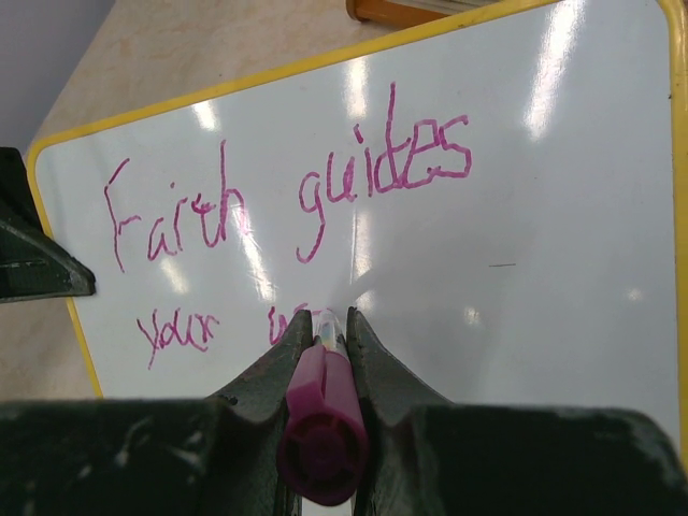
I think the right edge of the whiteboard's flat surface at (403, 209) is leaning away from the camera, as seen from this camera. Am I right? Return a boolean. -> False
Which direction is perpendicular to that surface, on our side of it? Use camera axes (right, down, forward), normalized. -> (-0.32, 0.22, -0.92)
